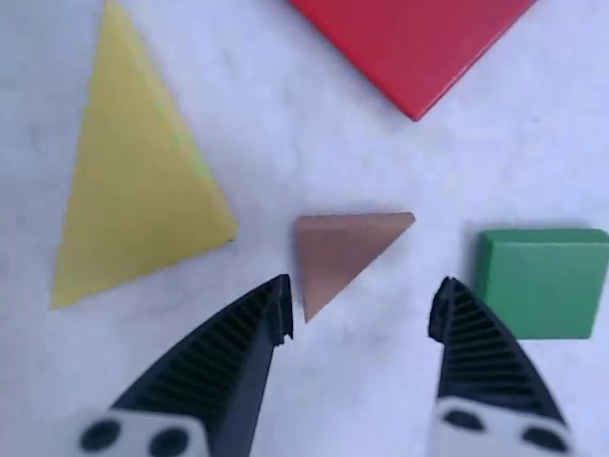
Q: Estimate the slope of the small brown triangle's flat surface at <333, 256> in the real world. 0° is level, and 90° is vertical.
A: 1°.
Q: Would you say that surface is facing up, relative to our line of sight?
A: No.
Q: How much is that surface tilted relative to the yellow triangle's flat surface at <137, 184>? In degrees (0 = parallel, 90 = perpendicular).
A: 2°.
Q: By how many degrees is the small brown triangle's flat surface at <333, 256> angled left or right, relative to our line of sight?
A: Left by 3°.
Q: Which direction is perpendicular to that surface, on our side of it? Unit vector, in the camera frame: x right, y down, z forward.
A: x=-0.10, y=0.43, z=-0.90
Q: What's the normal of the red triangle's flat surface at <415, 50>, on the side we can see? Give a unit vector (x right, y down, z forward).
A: x=-0.12, y=0.38, z=-0.92
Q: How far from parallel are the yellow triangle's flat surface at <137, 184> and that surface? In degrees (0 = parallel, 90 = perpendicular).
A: 2°.
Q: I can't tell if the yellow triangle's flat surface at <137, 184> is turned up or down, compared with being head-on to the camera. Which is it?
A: Down.
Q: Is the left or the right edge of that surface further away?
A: The left edge.
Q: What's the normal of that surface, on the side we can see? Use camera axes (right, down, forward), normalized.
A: x=-0.09, y=0.39, z=-0.92
